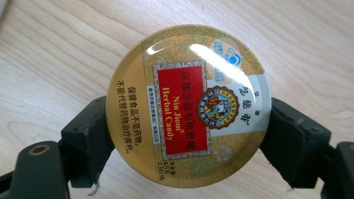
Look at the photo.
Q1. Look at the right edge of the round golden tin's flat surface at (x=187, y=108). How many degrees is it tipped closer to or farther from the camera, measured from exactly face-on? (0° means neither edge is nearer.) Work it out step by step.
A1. Normal (right, down, forward): x=0.10, y=0.18, z=-0.98
Result: farther from the camera by 9 deg

